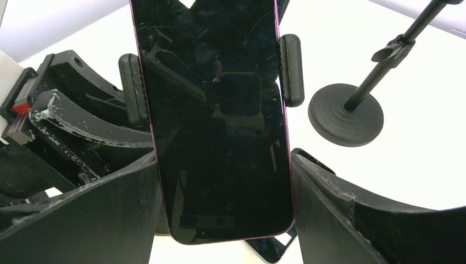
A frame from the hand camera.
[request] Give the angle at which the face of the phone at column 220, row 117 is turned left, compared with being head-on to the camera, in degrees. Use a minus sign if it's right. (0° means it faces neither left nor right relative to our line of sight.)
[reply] 0
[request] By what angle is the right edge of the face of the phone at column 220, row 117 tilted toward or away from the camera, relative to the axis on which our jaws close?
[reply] Away from the camera by 2 degrees.
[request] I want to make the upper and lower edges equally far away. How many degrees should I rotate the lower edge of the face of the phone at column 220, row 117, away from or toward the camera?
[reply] Turn it toward the camera by 6 degrees.
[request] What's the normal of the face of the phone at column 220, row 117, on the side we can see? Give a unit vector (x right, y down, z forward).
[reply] x=0.04, y=0.16, z=-0.99
